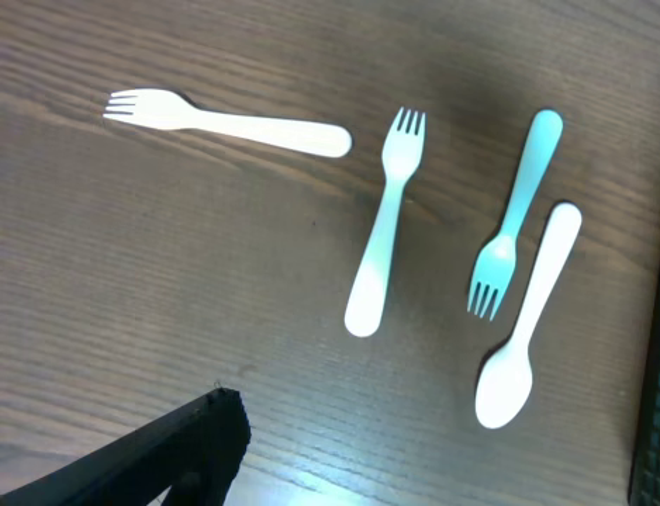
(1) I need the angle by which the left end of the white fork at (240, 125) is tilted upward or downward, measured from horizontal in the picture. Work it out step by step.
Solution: Ends: left (103, 100); right (351, 145)
Result: 10 deg upward
